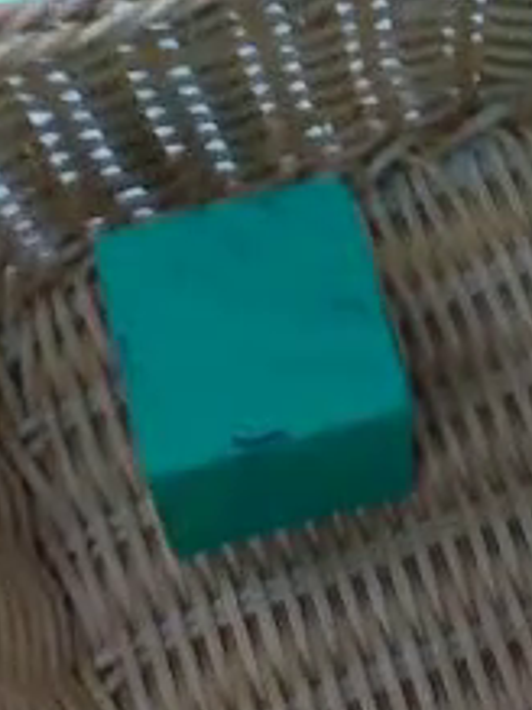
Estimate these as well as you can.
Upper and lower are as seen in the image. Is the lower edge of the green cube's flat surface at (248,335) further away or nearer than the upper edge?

nearer

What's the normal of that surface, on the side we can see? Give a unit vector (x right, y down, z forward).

x=-0.05, y=-0.37, z=-0.93

